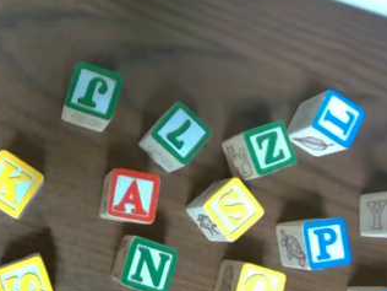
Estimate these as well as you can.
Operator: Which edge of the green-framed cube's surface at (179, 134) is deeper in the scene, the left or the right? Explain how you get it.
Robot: Normal (right, down, forward): [0.36, -0.20, -0.91]
Result: Right.
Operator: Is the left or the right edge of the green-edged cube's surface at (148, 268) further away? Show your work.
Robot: Normal (right, down, forward): [0.37, -0.19, -0.91]
Result: Right.
